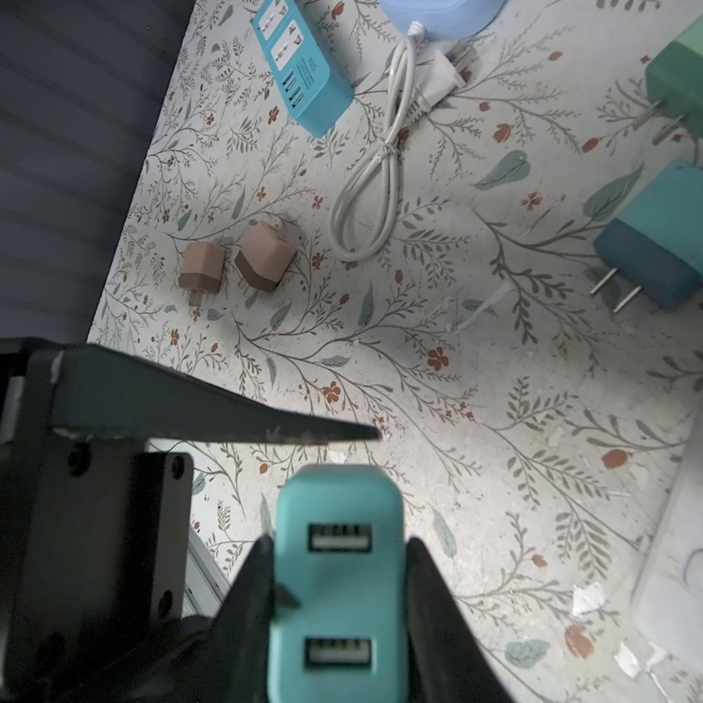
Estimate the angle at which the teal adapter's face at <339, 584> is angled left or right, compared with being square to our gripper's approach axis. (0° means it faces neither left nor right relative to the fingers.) Left by 2 deg.
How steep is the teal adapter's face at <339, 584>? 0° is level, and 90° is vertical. 38 deg.
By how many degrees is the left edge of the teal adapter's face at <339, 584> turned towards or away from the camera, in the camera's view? Away by 1 deg.
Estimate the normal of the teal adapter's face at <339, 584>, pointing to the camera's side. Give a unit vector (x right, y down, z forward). (0.00, -0.15, -0.99)
